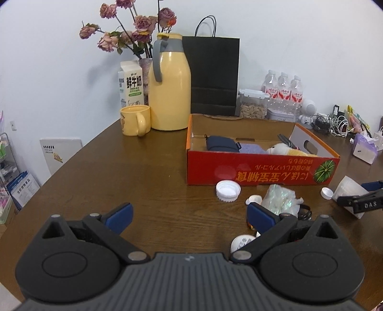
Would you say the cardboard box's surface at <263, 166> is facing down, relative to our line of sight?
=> yes
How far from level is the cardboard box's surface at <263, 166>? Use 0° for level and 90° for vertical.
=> 87°
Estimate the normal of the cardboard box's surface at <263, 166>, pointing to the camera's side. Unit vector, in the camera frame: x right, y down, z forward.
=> (-0.02, 0.51, -0.86)
